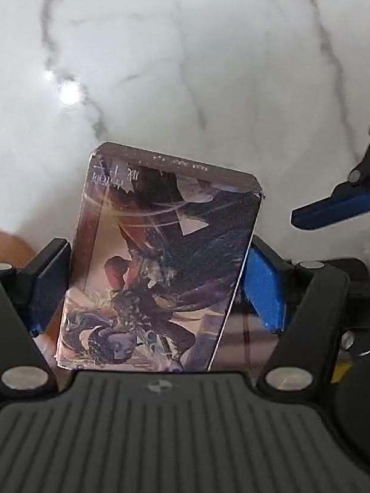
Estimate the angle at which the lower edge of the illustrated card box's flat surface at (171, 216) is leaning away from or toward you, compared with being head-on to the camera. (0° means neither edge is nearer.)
Away by 2°
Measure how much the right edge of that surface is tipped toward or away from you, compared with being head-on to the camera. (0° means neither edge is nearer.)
Toward by 5°
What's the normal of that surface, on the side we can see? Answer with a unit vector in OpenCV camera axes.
x=-0.06, y=0.10, z=-0.99
